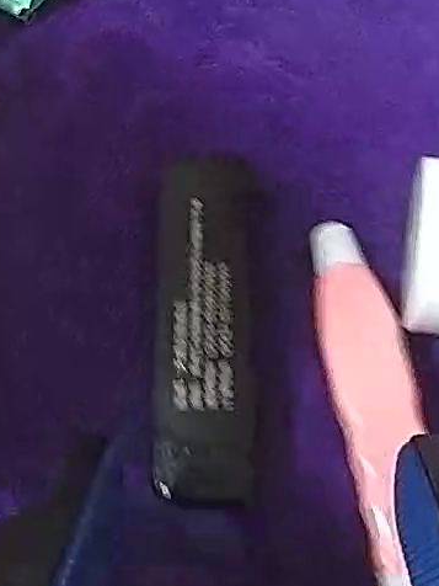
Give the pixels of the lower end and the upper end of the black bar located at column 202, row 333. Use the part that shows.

column 206, row 508 and column 200, row 158

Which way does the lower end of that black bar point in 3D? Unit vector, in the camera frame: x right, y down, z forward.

[0.02, 0.91, -0.42]

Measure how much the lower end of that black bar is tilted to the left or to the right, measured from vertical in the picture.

1° to the right.

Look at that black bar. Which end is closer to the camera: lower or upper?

The lower end.

